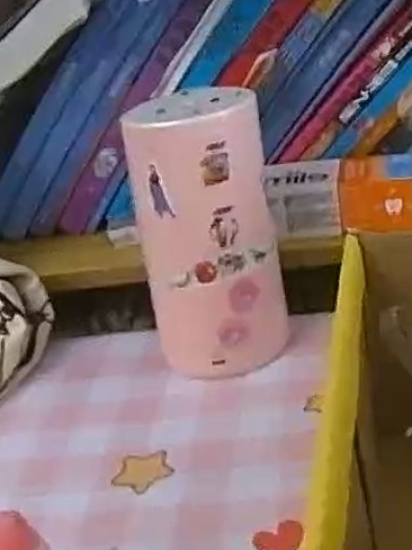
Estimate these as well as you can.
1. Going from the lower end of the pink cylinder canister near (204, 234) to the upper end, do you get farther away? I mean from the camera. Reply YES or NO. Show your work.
Ends: upper (180, 92); lower (235, 375)
Axis, lower to upper (right, down, forward): [-0.20, -0.90, -0.38]
Result: NO
